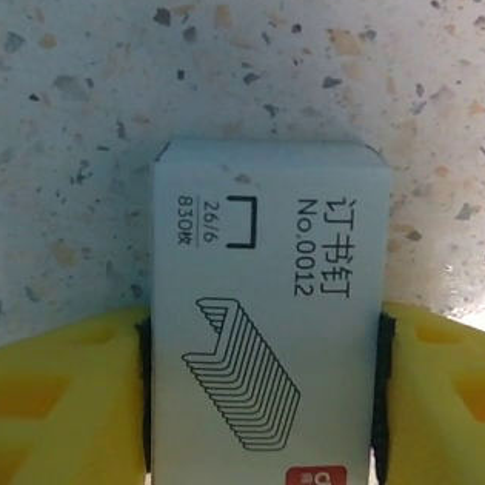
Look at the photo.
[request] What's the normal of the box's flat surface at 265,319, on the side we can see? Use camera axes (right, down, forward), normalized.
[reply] x=0.04, y=0.33, z=-0.94
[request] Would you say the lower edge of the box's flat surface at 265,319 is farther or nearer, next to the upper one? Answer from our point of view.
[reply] Farther.
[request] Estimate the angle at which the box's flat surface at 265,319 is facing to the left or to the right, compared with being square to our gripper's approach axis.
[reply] To the right by 5°.
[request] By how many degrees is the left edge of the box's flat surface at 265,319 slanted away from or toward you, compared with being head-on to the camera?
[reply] Toward me by 5°.
